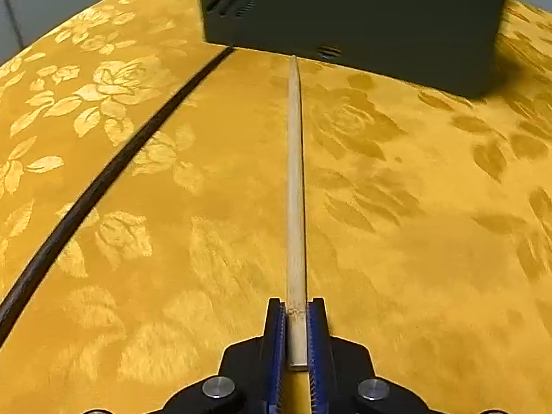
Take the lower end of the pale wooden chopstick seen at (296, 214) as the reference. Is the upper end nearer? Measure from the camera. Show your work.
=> Ends: upper (294, 57); lower (297, 371)
Axis, lower to upper (right, down, forward): [0.02, -0.74, 0.67]
Result: nope
